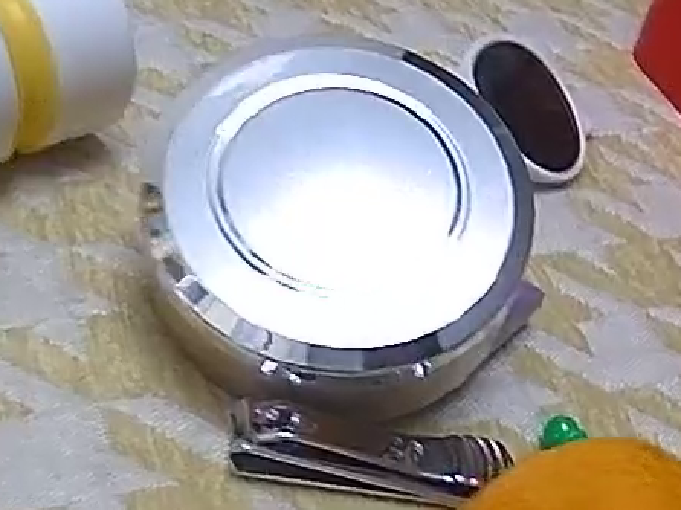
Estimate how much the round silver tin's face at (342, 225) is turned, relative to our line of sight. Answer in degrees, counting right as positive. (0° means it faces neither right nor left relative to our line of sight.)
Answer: 8
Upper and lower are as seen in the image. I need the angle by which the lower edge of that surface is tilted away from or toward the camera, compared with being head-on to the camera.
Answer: Toward the camera by 28°.
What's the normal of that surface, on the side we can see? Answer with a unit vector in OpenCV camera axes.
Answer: (0.13, -0.45, -0.89)
